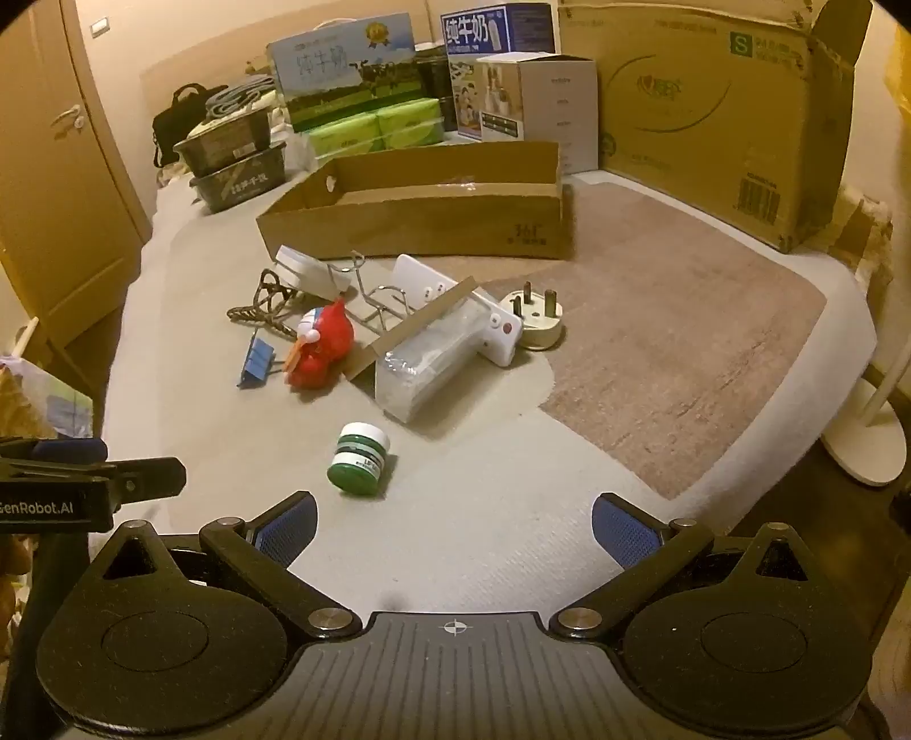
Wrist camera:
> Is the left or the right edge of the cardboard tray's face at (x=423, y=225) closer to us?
The right edge.
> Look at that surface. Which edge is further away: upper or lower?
The lower edge.
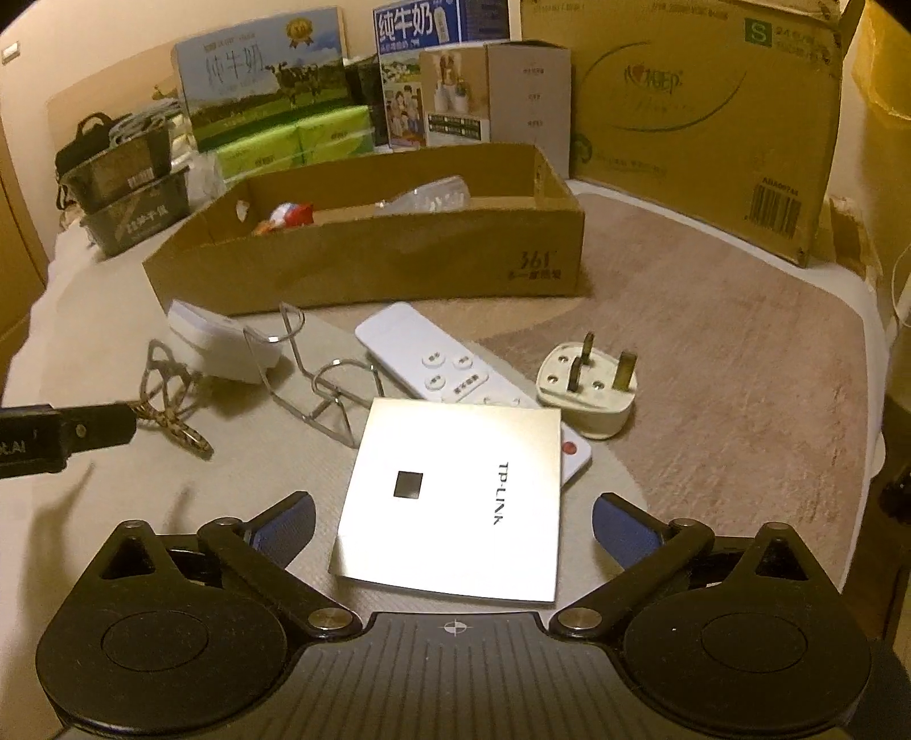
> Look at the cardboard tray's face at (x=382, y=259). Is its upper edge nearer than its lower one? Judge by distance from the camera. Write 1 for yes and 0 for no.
1
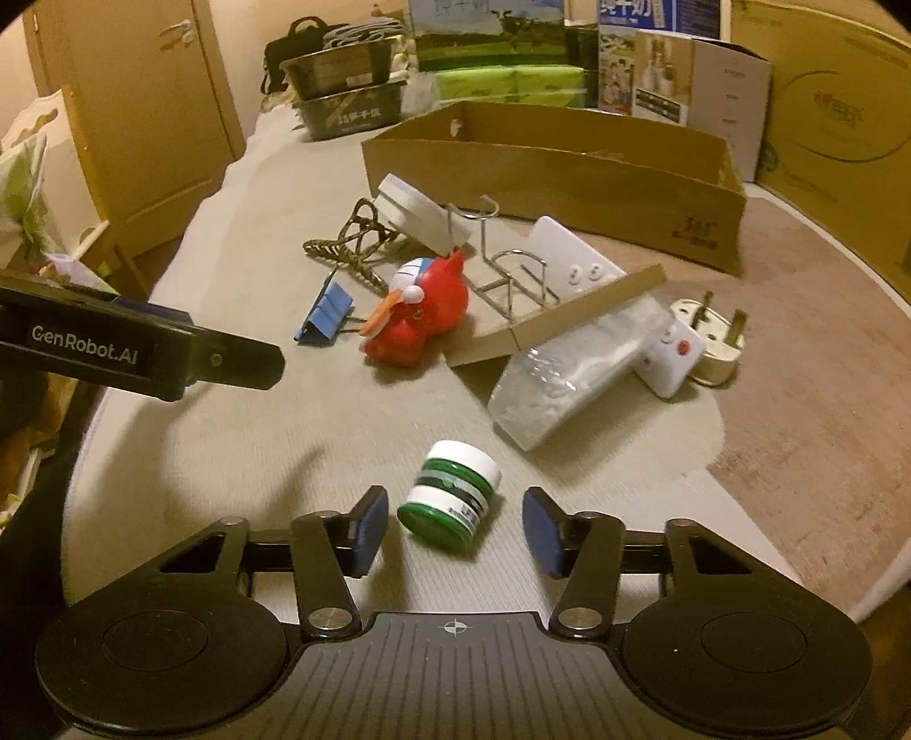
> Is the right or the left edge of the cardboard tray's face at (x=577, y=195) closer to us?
The right edge.
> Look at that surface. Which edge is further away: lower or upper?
The lower edge.
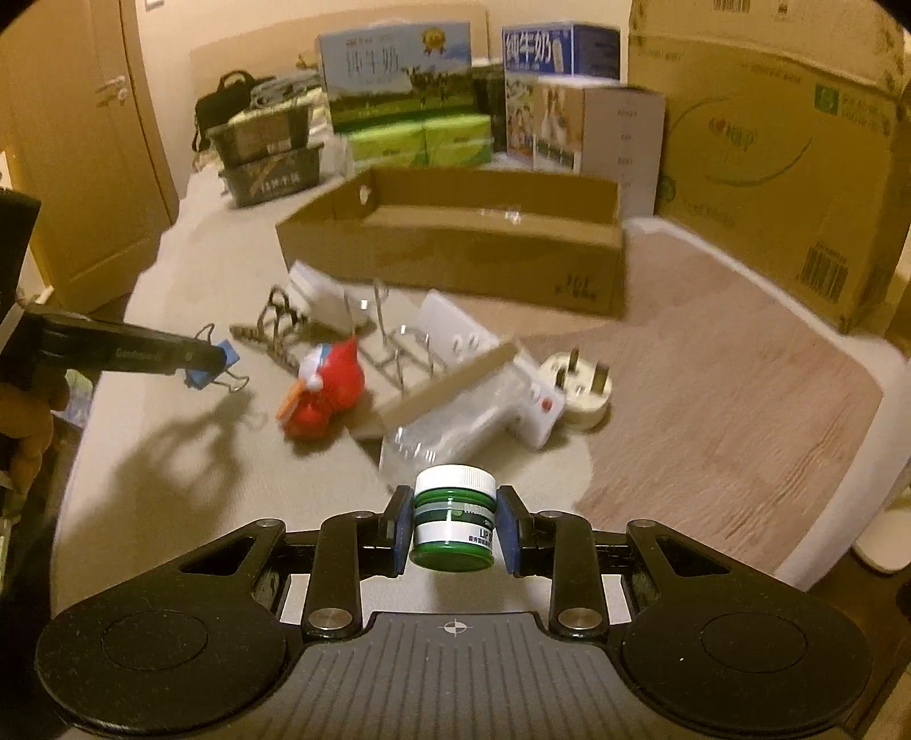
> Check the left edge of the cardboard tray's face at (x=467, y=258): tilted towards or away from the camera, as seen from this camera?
Away from the camera.
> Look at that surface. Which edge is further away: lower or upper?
The lower edge.
